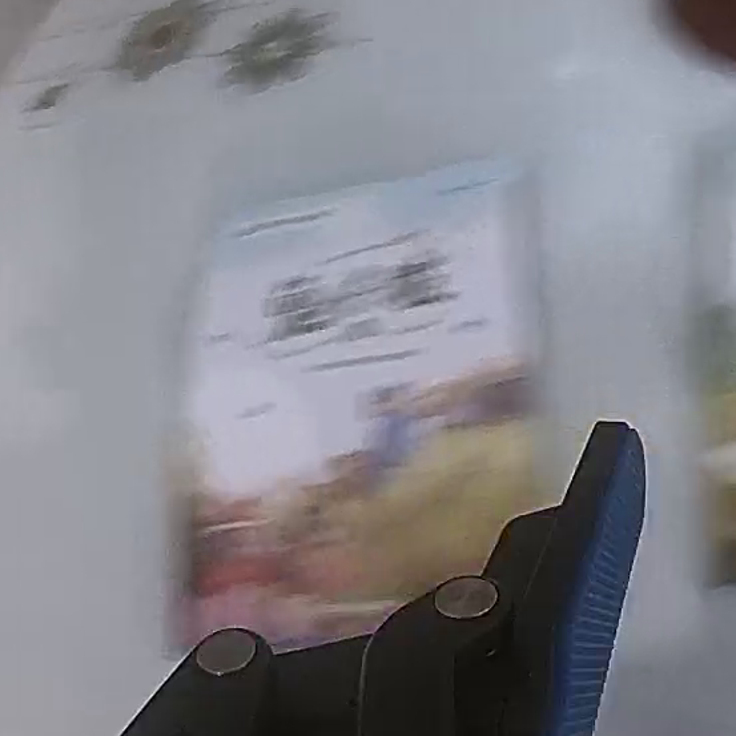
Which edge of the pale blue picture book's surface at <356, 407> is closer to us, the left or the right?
right

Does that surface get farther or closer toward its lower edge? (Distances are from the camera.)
closer

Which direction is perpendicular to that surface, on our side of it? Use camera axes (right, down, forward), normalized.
(-0.34, -0.44, -0.83)

